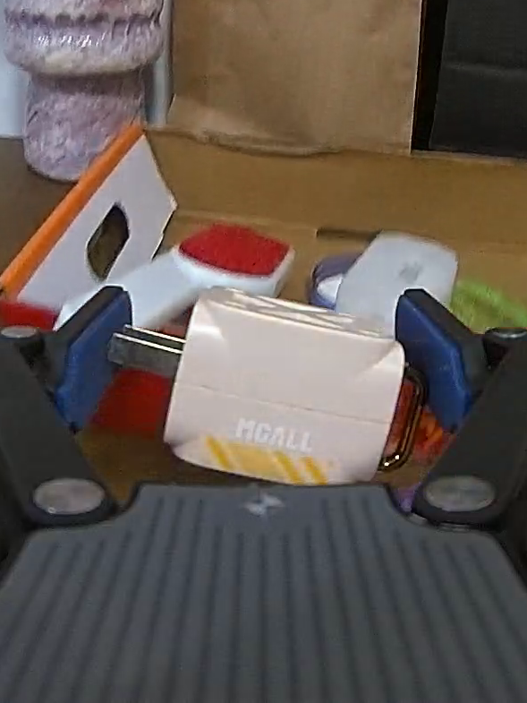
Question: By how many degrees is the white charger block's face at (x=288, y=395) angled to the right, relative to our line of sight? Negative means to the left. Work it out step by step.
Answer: Normal (right, down, forward): [-0.10, 0.04, -0.99]
Result: -4

